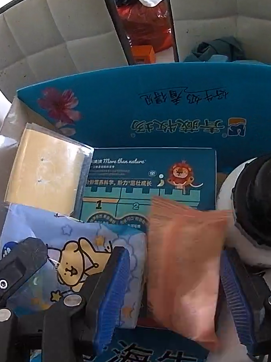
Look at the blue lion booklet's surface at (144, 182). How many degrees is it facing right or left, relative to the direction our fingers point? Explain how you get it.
Normal (right, down, forward): [-0.18, -0.37, -0.91]
Fingers: [0.15, -0.22, 0.96]
Result: left by 3 deg
